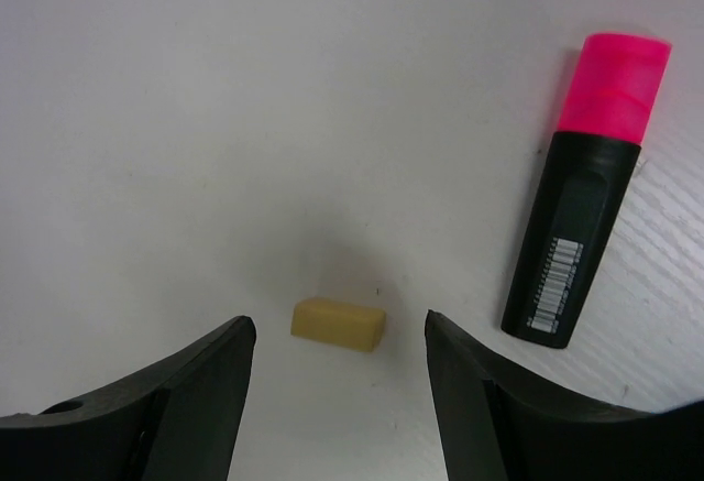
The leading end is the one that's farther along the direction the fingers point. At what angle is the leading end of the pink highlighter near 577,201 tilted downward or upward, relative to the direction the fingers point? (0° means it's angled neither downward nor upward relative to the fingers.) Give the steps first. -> Ends: upper 629,35; lower 533,342
Axis, lower to upper (right, down, forward): x=0.22, y=-0.97, z=-0.12
Fingers: x=0.00, y=-0.73, z=0.69
Result: 50 degrees up
